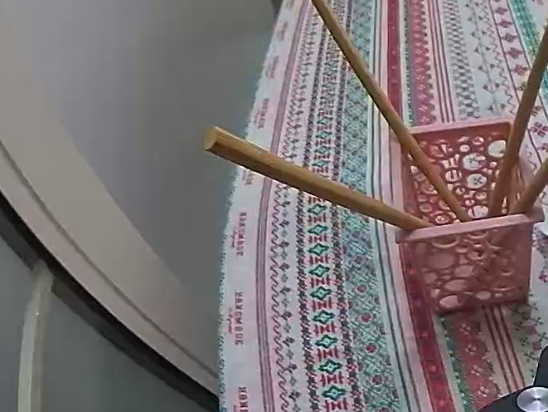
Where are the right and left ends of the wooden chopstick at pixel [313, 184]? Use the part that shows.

[426, 227] and [204, 136]

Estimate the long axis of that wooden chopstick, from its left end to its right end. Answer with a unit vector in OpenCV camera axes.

(0.73, 0.22, 0.65)

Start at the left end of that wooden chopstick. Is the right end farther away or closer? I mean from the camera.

farther away

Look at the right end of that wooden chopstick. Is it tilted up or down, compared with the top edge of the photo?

down

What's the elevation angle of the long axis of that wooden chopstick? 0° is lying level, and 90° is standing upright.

58 deg

